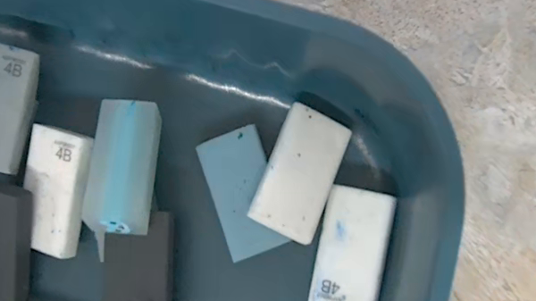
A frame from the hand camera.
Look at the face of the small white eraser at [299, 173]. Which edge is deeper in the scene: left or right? The right edge
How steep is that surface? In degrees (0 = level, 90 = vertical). 16 degrees
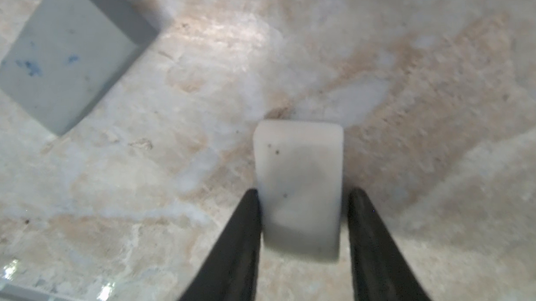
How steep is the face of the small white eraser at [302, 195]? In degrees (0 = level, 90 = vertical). 8 degrees
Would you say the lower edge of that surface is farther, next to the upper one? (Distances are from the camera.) Yes
